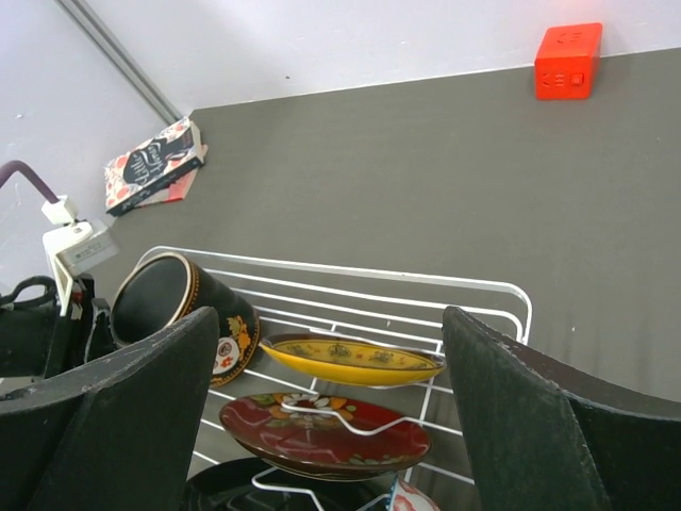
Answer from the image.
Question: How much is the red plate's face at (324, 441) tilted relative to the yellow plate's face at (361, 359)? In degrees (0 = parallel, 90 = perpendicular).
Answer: 11 degrees

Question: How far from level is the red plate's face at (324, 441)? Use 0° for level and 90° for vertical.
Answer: 64 degrees

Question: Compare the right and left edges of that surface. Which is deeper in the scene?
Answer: the right edge

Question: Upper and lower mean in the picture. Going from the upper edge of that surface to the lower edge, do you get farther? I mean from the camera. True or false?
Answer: false

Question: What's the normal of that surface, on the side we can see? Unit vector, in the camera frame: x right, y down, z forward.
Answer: [0.15, -0.99, 0.05]

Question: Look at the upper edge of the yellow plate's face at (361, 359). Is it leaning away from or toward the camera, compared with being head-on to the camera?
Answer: away

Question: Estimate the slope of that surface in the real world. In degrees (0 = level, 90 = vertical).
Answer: 53 degrees

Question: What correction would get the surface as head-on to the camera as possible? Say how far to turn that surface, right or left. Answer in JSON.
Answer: {"turn": "left", "degrees": 4}

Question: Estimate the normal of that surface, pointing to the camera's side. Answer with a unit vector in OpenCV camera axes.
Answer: [0.01, -1.00, -0.08]

